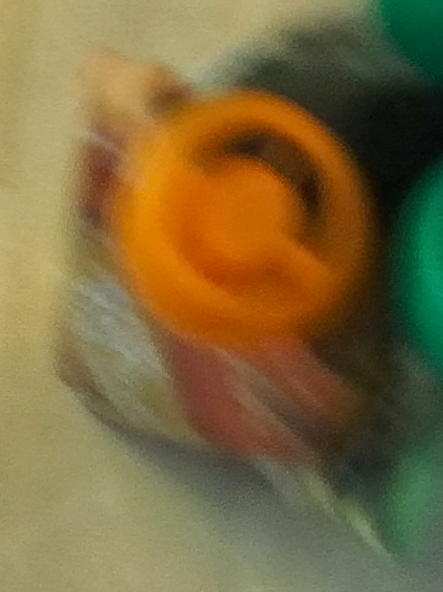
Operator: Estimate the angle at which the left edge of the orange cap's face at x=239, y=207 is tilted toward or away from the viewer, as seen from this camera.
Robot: Toward the viewer by 9°.
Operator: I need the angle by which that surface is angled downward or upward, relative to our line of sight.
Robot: Upward by 8°.
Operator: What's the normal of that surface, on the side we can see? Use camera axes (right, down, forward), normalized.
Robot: [0.15, -0.08, -0.99]
